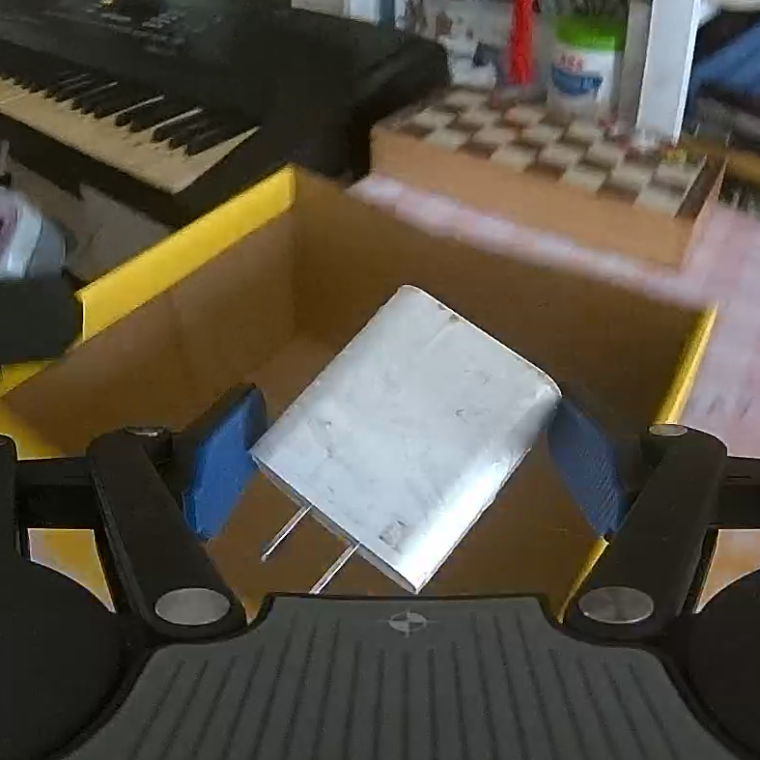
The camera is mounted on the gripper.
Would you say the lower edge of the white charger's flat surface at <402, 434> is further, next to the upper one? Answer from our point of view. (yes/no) no
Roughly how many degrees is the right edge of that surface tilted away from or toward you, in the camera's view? 1 deg away from me
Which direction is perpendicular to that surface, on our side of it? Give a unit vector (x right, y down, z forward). [0.00, -0.36, -0.93]
